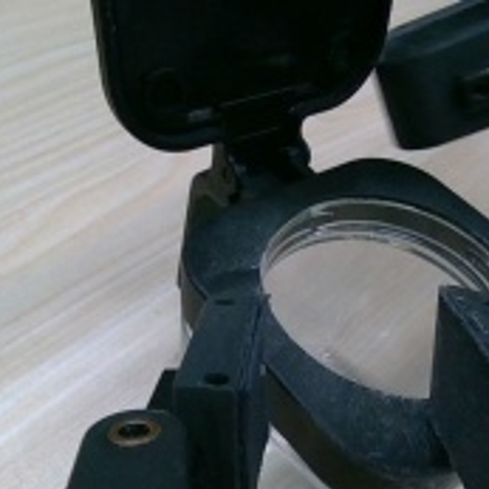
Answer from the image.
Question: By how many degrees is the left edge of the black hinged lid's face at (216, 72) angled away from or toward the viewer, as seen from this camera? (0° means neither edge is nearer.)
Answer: 7 degrees toward the viewer

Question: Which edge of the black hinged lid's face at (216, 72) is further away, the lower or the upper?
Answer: The lower edge

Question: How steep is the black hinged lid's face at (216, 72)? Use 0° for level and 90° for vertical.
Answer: 78 degrees

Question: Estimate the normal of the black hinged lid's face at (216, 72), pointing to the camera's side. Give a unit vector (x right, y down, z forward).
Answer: x=0.16, y=0.52, z=-0.84

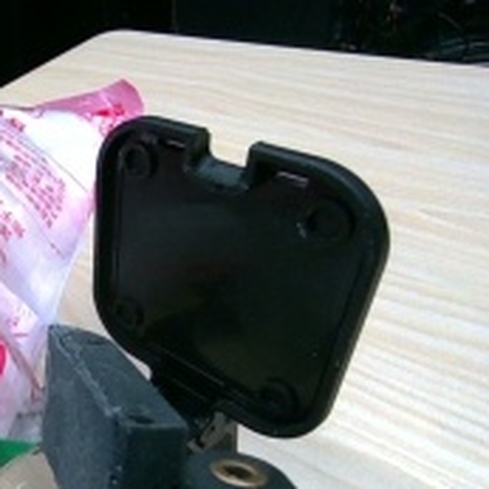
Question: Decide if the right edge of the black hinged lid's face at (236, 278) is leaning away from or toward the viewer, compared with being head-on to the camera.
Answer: Toward the viewer

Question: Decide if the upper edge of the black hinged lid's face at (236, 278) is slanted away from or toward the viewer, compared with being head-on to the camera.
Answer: Toward the viewer

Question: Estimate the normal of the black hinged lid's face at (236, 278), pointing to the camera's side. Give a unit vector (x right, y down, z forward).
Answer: x=-0.58, y=0.33, z=-0.75

